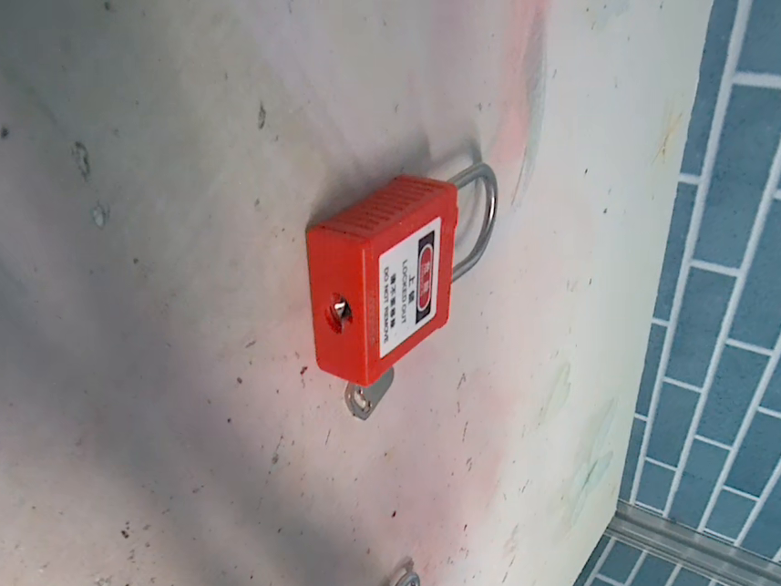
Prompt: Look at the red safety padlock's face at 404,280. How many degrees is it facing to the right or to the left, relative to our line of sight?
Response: right by 57°

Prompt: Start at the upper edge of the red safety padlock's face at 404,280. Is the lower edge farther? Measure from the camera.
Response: yes

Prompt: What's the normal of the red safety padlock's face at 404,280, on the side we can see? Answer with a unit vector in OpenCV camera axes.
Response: x=0.81, y=0.22, z=-0.54

